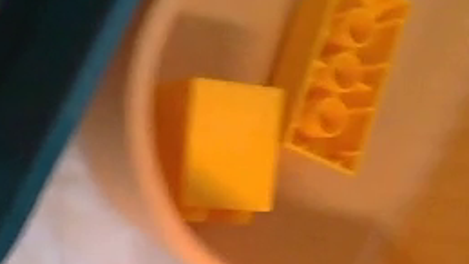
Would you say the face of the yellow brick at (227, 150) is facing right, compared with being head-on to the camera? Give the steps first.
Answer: Normal (right, down, forward): x=0.53, y=-0.01, z=-0.85
Result: Yep
